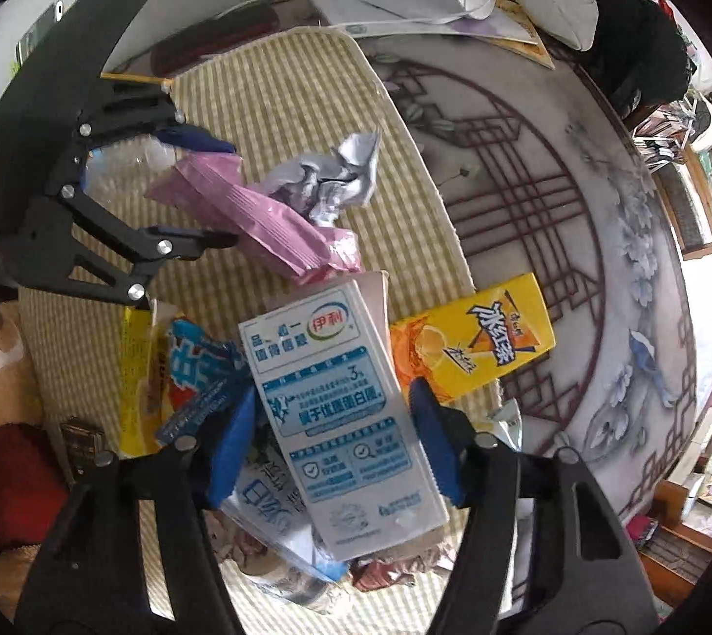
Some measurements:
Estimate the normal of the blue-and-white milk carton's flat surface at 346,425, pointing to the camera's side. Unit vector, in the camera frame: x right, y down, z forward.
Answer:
[0.02, -0.13, -0.99]
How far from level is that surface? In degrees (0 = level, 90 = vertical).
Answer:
5°
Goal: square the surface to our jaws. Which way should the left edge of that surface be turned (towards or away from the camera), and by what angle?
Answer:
Turn it 3° towards the camera
